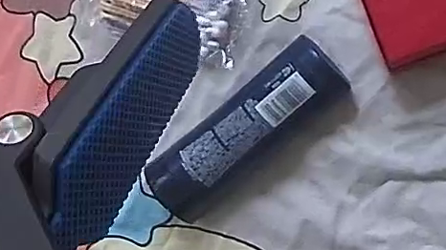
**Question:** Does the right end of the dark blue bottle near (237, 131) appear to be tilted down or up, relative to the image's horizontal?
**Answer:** up

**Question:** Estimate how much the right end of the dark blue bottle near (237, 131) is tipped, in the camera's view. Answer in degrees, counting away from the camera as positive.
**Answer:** -16

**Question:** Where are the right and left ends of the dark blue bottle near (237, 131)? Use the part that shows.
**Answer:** (329, 55) and (145, 204)

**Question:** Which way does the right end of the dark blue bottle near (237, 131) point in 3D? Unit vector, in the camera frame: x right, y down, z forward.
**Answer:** [0.73, -0.62, -0.28]

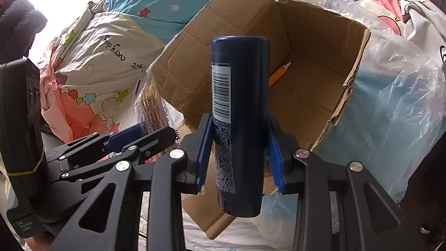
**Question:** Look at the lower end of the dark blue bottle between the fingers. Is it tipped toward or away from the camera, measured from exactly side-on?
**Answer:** away

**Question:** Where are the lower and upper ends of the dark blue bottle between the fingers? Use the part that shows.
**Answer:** (240, 217) and (238, 36)

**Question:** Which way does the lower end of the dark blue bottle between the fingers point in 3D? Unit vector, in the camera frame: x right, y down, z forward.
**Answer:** [0.03, 0.96, 0.29]

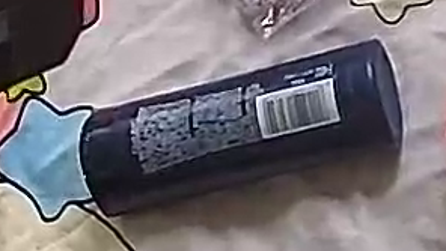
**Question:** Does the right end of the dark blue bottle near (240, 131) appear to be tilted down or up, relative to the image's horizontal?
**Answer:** up

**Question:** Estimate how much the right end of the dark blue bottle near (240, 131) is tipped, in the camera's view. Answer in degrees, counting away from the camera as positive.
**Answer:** -25

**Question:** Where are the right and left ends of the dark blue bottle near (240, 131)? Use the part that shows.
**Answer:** (398, 89) and (84, 174)

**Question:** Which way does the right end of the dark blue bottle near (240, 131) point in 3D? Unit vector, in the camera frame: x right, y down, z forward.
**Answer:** [0.87, -0.24, -0.43]

